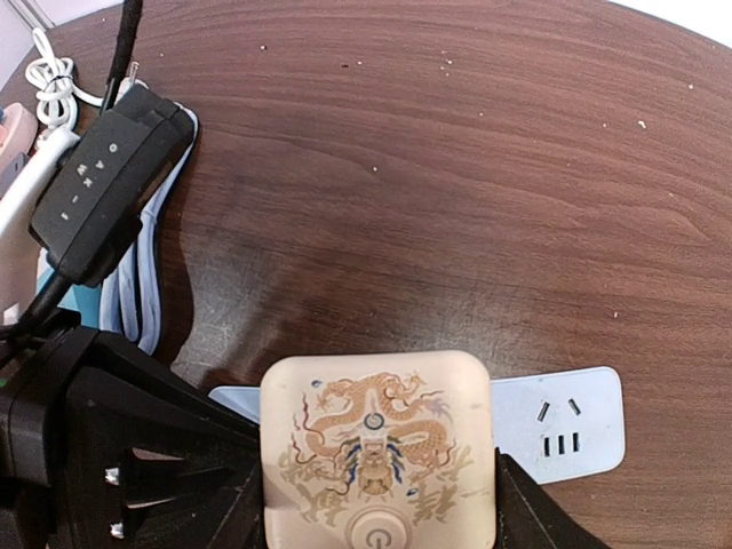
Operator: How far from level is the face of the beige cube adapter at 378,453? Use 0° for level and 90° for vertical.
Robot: 5 degrees
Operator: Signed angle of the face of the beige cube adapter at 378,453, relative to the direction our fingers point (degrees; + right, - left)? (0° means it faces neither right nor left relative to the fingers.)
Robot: -1
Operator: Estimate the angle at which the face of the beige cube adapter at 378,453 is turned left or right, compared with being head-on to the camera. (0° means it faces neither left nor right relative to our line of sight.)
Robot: 1 degree left
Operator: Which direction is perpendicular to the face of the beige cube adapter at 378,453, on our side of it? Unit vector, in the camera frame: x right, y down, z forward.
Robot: [-0.04, -0.31, -0.95]
